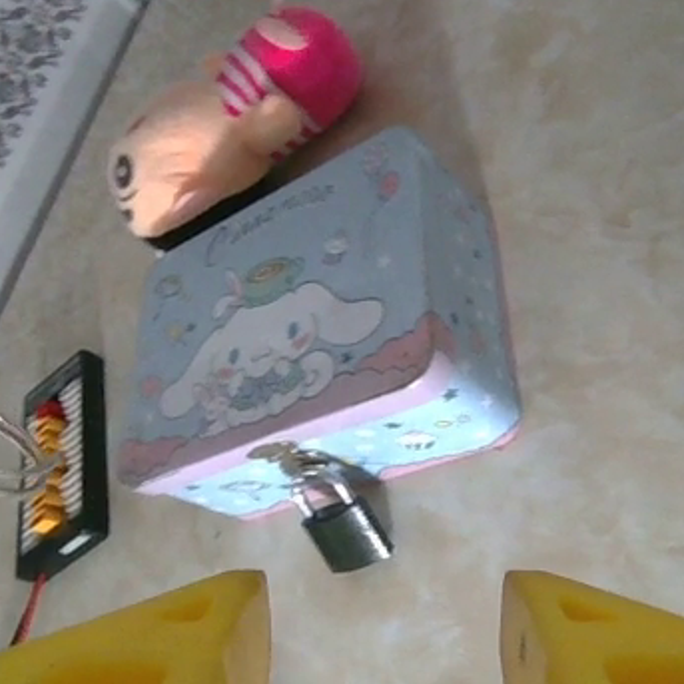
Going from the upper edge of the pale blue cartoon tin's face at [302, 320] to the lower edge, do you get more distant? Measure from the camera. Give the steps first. Normal (right, down, forward): [-0.63, -0.38, -0.68]
Result: No.
